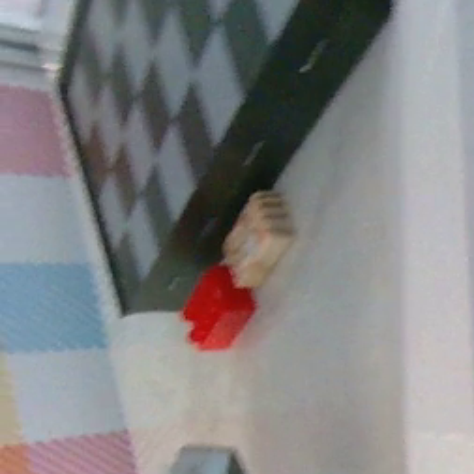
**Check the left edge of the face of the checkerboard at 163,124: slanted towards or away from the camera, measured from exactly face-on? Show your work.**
Normal (right, down, forward): (-0.93, 0.03, -0.38)
Result: Away from the camera.

